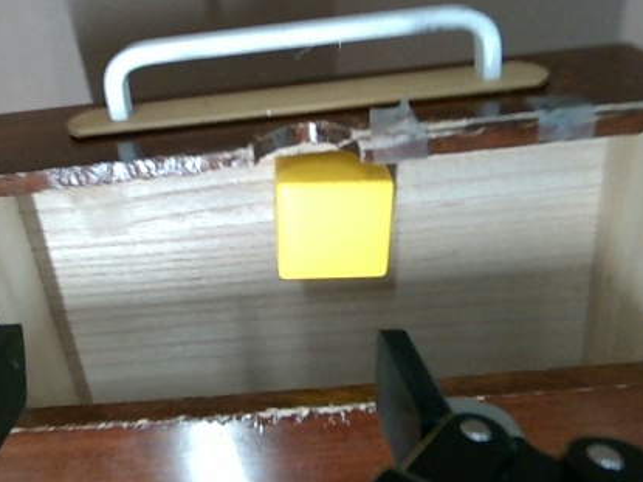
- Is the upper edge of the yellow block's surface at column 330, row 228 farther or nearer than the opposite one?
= nearer
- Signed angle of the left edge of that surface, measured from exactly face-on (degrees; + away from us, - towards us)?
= -7
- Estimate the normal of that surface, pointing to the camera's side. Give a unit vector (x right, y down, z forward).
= (0.10, 0.51, -0.85)
